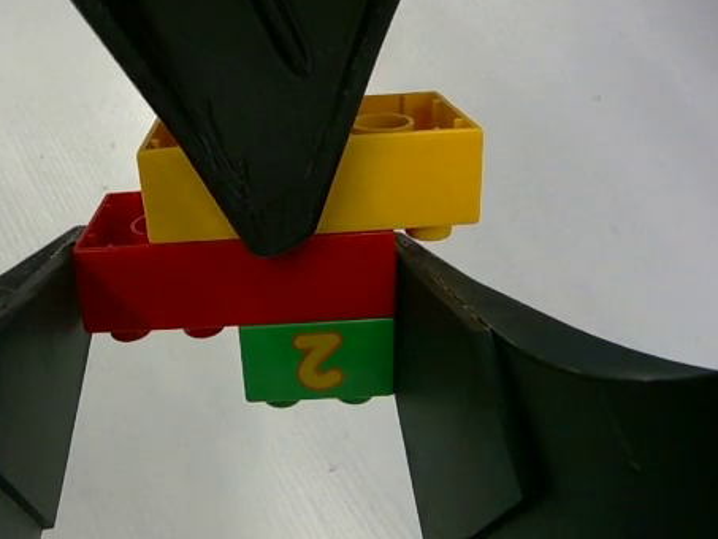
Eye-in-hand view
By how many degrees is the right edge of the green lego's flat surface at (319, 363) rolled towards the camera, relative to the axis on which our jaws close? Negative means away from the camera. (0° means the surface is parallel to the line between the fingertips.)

3

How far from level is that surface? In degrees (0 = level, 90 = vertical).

42 deg

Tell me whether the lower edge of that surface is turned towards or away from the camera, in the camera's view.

away

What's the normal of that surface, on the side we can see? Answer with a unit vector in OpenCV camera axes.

[0.11, 0.50, -0.86]

